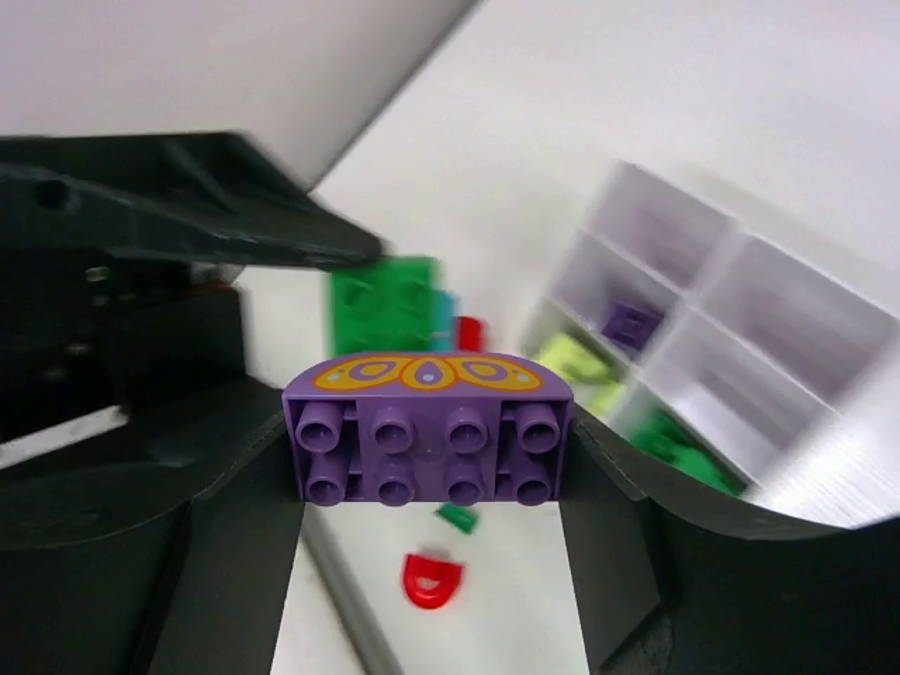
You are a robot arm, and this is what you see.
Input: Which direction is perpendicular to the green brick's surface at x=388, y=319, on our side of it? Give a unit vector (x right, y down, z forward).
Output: [0.02, 0.24, -0.97]
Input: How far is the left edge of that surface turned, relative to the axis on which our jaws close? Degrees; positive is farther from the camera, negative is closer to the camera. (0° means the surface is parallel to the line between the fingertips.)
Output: -2
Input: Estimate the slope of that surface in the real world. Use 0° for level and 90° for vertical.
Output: 48 degrees.
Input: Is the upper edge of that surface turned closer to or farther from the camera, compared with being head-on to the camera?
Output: Closer to the camera.
